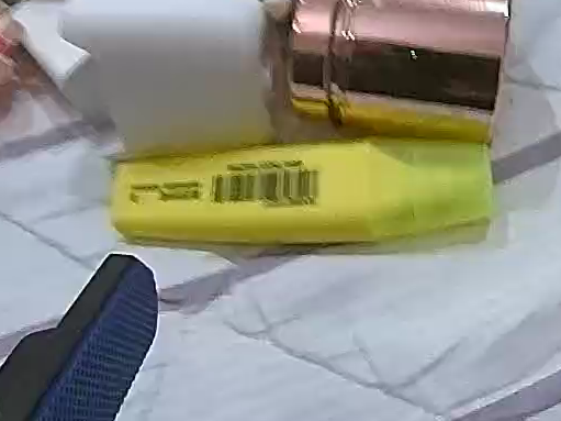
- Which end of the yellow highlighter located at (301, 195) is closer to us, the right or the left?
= Right
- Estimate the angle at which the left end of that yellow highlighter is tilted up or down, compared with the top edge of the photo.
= 4° down
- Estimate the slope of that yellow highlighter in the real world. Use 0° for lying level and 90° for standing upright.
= 5°
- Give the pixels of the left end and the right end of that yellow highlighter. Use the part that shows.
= (110, 205) and (491, 179)
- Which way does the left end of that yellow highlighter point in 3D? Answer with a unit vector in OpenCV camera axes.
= [-0.95, 0.06, 0.32]
